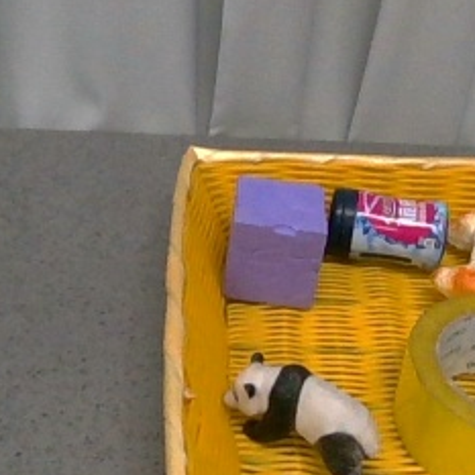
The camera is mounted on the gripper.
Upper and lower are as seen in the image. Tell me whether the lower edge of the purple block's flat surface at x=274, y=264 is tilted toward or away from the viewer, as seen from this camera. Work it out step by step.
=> Normal (right, down, forward): (-0.03, 0.58, -0.82)
Result: Away from the viewer
